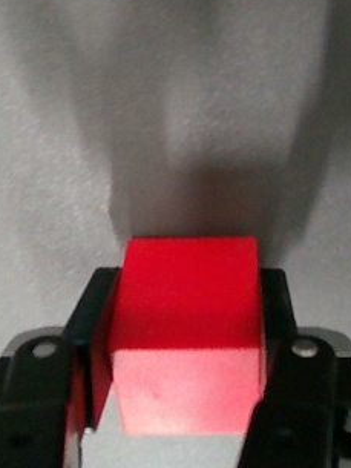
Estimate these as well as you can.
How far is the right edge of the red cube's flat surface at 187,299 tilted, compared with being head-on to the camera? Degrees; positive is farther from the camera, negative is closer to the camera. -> -5
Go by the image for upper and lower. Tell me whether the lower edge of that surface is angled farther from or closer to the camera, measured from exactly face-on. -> Closer
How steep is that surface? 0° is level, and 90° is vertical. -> 90 degrees
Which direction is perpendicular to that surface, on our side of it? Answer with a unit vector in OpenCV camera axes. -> (-0.08, -0.72, -0.69)
